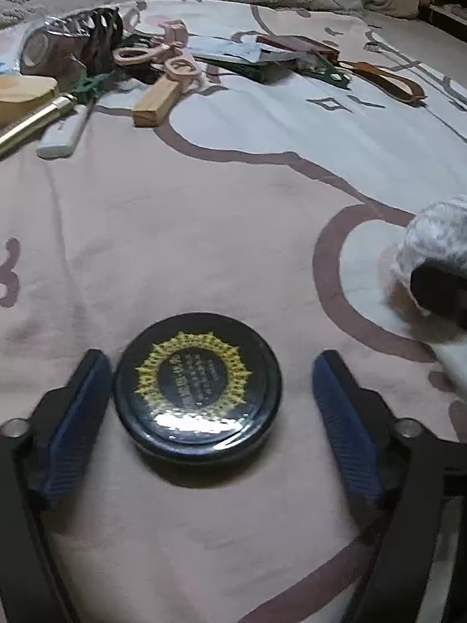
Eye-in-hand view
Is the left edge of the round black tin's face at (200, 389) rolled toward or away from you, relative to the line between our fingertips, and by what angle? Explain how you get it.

Normal (right, down, forward): (0.02, -0.52, -0.86)
Line between the fingertips: (1.00, 0.00, 0.08)
Result: 3° away from me

